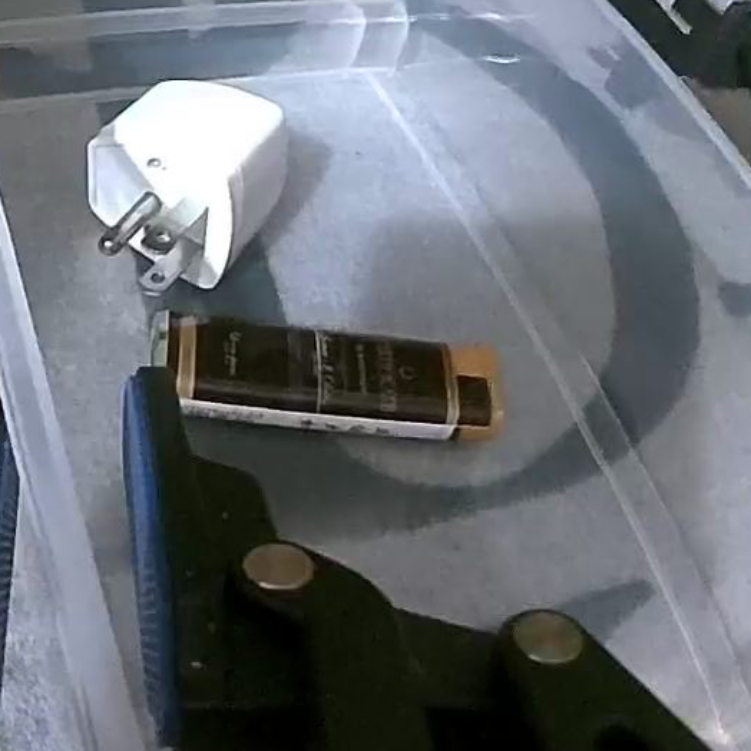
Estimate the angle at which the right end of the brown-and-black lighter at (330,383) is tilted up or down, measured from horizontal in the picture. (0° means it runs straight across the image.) Down by 7 degrees.
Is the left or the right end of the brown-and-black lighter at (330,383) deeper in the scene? The right end.
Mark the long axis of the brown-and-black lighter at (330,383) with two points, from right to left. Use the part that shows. (502,402) and (158,358)
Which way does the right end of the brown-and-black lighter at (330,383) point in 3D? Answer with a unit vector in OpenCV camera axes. (0.93, 0.13, 0.34)
